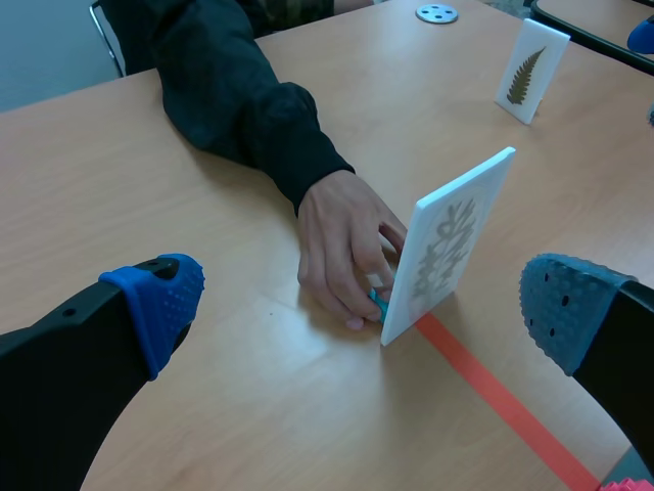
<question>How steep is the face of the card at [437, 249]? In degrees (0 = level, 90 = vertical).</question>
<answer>86 degrees</answer>
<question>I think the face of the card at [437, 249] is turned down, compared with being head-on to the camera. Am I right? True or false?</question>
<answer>true</answer>
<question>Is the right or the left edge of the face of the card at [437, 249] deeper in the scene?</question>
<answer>the right edge</answer>
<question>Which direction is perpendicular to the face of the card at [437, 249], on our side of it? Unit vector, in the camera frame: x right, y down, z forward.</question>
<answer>x=0.61, y=0.59, z=-0.53</answer>
